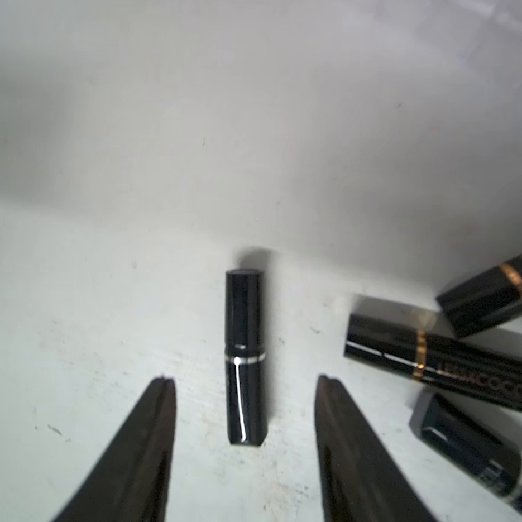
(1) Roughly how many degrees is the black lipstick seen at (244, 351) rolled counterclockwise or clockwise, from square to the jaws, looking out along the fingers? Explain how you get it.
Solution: Ends: upper (243, 269); lower (244, 445)
Axis, lower to upper (right, down, forward): (-0.01, -1.00, -0.05)
Fingers: (-0.04, -0.60, 0.80)
Result: 1 degree counterclockwise.
